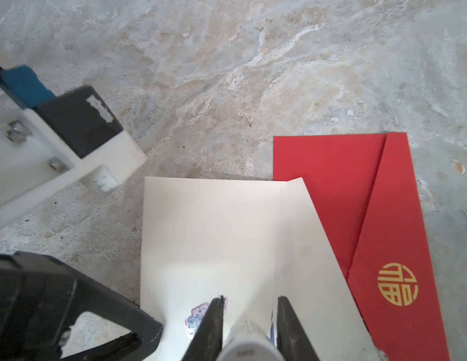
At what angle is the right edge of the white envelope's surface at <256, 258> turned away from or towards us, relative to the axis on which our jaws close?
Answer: 4 degrees towards
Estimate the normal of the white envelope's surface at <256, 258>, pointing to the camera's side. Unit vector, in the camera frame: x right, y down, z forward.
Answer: [-0.12, -0.35, -0.93]
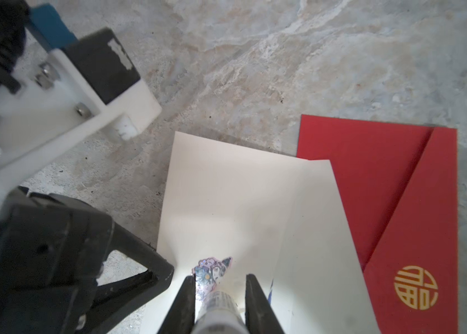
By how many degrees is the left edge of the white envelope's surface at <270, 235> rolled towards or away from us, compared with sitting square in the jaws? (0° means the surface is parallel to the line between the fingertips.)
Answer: 7 degrees away
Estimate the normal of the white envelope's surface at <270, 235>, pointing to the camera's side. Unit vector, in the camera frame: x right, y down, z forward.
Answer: [-0.03, -0.26, -0.97]
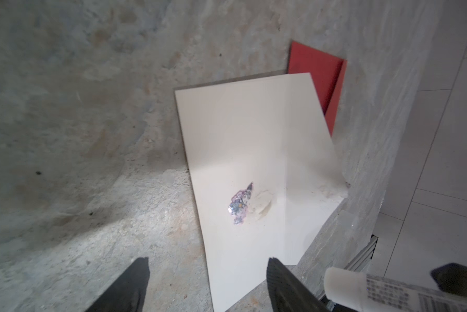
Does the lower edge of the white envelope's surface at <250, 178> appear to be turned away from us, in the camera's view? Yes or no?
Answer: Yes
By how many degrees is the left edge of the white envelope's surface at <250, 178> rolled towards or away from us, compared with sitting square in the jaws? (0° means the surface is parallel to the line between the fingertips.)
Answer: 30 degrees towards
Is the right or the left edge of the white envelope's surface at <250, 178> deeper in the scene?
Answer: Right
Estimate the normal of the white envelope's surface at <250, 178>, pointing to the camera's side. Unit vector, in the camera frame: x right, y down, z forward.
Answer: [0.62, 0.20, -0.76]
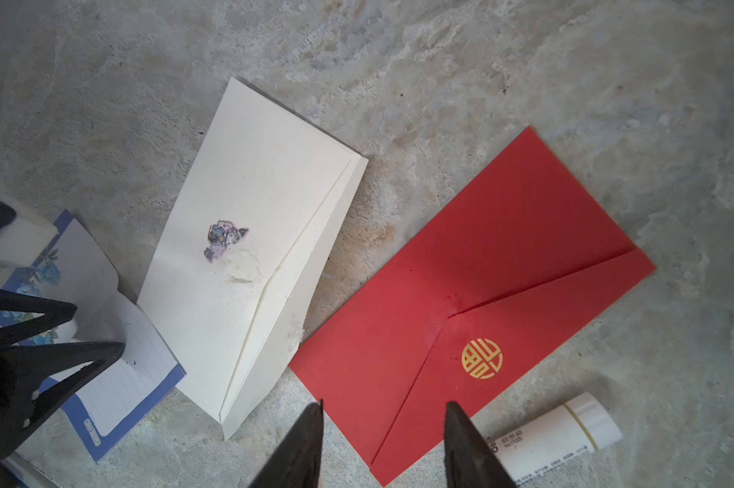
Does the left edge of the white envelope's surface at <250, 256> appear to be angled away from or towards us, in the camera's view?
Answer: Away
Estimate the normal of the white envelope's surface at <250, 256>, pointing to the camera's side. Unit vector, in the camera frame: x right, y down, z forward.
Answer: [-0.20, -0.02, -0.98]
